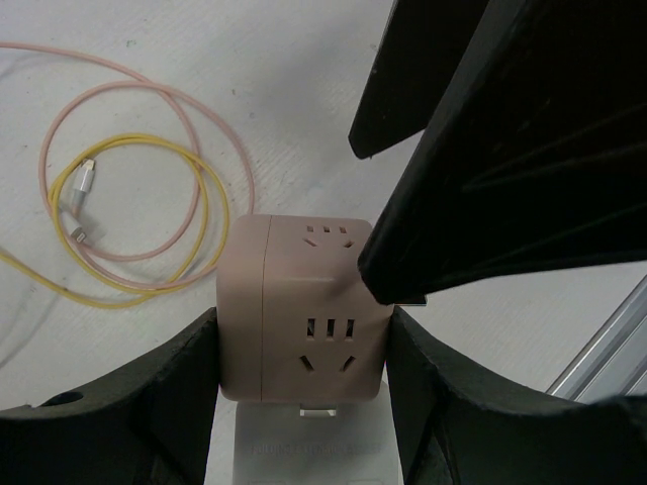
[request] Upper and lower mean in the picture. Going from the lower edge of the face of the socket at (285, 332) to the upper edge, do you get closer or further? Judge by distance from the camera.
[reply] Closer
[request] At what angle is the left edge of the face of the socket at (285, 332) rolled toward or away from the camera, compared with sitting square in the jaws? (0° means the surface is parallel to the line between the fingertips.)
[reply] 3 degrees toward the camera
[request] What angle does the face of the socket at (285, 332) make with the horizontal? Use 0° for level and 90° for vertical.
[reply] 19 degrees
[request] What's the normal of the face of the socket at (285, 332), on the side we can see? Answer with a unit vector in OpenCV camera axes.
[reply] (0.05, 0.32, -0.95)
